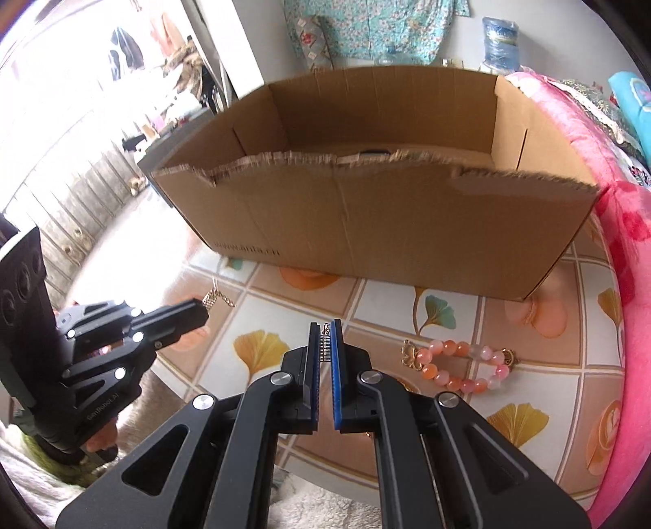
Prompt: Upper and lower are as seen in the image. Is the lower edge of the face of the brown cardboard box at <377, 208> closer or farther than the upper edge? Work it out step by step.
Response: Normal (right, down, forward): x=-0.30, y=0.83, z=-0.47
Result: farther

